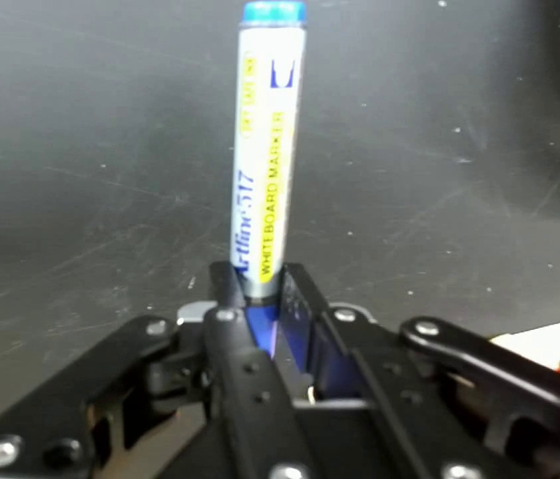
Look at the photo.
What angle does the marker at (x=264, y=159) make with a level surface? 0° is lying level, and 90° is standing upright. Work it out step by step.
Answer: Ends: upper (x=271, y=0); lower (x=257, y=303)
Axis, lower to upper (right, down, forward): (0.06, -0.92, -0.39)
Up: (0.21, 0.44, -0.88)
Result: 3 degrees.
